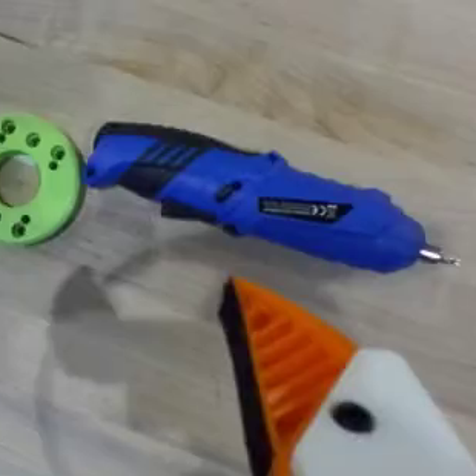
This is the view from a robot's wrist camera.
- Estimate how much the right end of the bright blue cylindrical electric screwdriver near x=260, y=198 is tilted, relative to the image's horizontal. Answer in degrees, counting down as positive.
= 19
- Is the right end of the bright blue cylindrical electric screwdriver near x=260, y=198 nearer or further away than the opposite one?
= Further away.
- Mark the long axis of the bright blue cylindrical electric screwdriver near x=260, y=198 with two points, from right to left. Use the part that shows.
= x=456, y=265 and x=93, y=141
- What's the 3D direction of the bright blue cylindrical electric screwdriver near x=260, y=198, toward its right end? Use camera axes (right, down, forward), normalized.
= x=0.92, y=0.34, z=0.18
